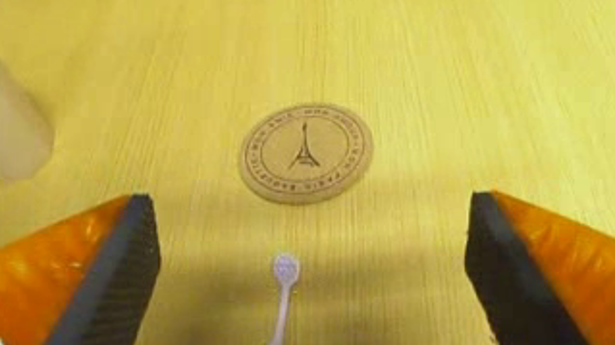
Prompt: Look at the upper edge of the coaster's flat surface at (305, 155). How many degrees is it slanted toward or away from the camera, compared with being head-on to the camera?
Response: 33° away

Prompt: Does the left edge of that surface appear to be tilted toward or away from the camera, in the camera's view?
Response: Away

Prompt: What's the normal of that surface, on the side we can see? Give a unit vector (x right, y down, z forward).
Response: [-0.20, -0.51, -0.84]

